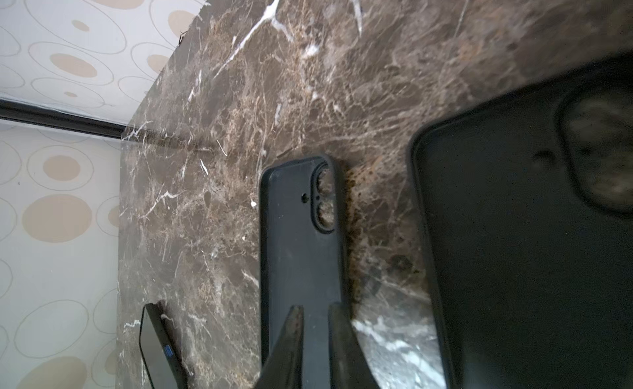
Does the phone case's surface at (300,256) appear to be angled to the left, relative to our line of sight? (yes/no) yes
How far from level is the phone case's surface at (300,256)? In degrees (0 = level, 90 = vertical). 0 degrees
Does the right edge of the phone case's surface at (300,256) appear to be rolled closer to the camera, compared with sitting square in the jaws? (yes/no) yes
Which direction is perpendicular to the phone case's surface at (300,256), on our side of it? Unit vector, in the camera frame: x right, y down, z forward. (-0.65, -0.03, -0.76)
